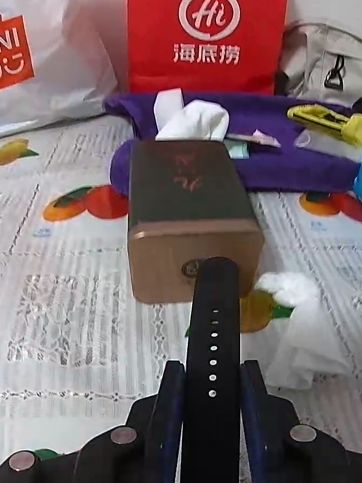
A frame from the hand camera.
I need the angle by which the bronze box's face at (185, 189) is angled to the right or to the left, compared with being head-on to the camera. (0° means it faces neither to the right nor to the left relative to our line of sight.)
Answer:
3 deg to the right
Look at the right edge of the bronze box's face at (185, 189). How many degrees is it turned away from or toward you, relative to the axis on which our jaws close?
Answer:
4 deg away from me
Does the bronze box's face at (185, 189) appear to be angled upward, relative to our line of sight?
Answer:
yes
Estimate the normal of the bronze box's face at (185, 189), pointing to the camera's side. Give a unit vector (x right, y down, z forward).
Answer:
(0.02, -0.72, -0.69)
